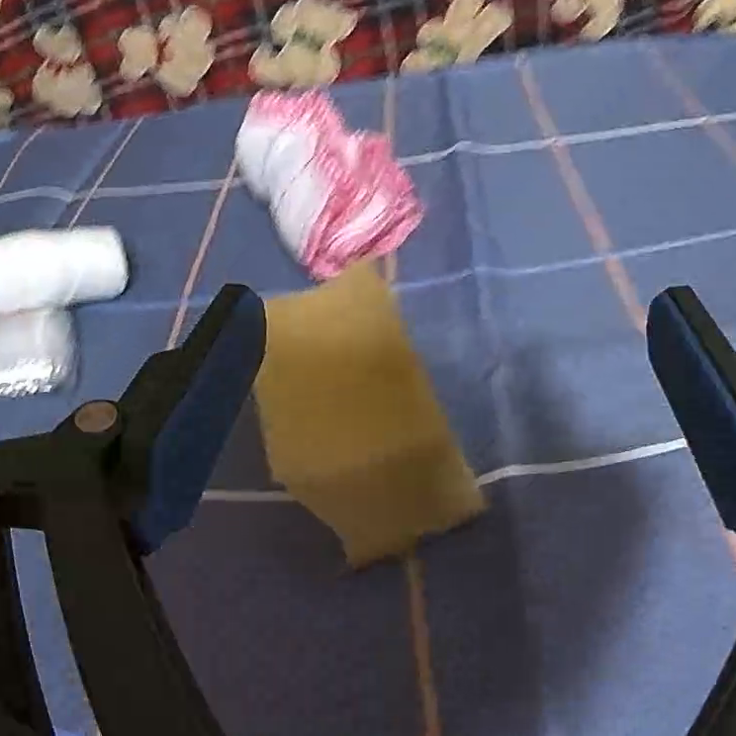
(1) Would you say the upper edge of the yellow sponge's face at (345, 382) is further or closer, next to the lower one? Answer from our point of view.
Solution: further
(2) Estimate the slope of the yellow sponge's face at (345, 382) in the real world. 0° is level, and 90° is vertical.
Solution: 7°
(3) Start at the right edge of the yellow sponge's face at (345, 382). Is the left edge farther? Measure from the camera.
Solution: yes
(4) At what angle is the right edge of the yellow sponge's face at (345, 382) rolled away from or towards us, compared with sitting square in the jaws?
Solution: 11° towards
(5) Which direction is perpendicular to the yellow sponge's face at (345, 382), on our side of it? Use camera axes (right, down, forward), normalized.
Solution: x=-0.28, y=-0.54, z=-0.80
